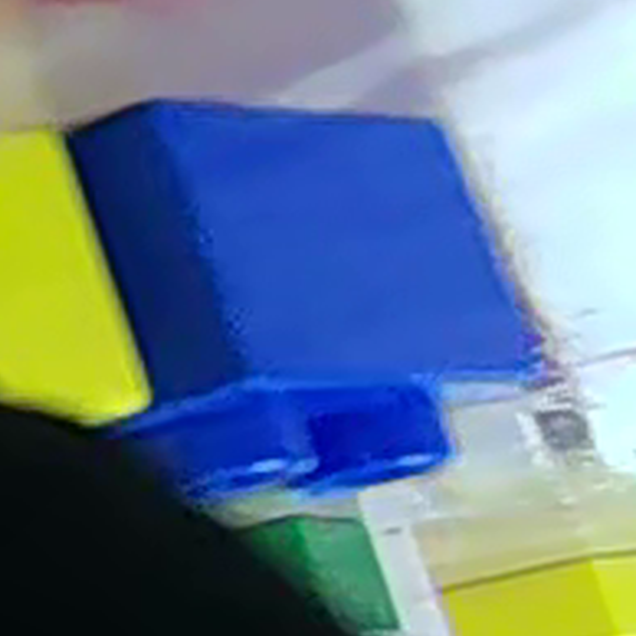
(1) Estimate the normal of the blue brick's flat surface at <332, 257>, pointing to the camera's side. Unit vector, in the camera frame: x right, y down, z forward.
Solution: x=0.83, y=-0.34, z=-0.45
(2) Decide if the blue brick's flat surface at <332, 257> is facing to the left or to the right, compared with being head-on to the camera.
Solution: right
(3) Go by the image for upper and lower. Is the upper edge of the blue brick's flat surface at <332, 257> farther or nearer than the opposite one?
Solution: farther
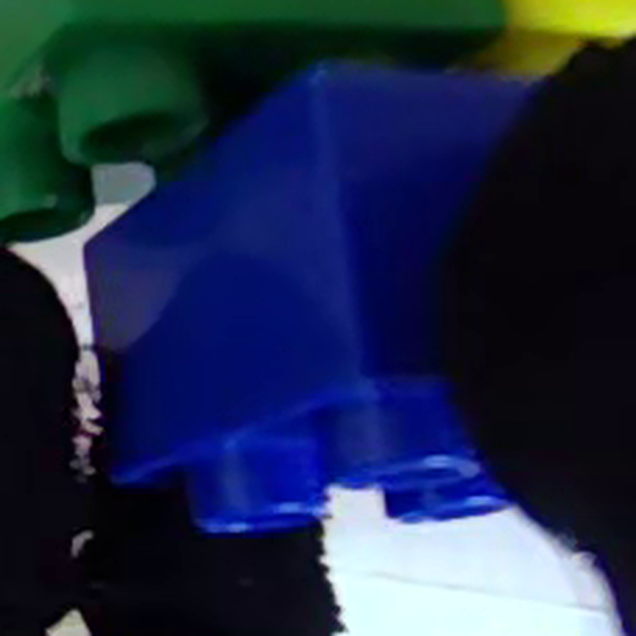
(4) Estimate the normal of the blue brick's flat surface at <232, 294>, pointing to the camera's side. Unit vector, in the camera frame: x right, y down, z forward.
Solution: x=-0.80, y=-0.08, z=-0.59
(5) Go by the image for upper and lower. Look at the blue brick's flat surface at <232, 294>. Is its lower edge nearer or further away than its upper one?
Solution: nearer
